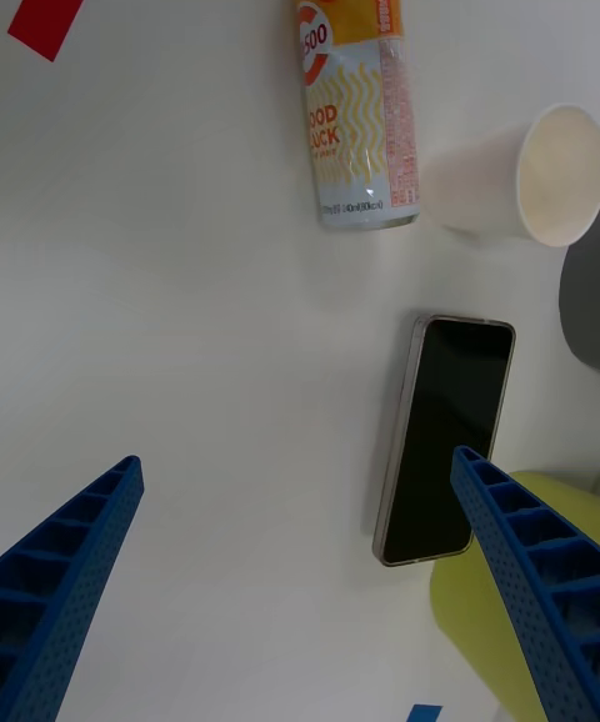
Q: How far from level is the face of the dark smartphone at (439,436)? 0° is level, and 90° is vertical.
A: 1°
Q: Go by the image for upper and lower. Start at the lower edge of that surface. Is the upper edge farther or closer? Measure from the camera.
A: closer
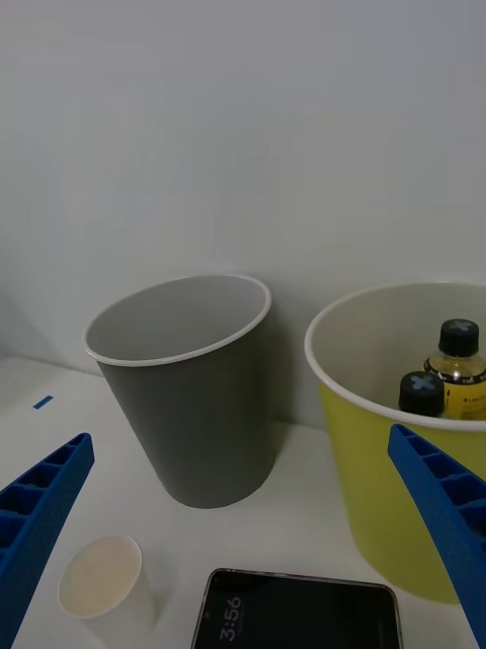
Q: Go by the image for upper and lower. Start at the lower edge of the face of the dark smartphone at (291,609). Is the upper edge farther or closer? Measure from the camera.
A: farther
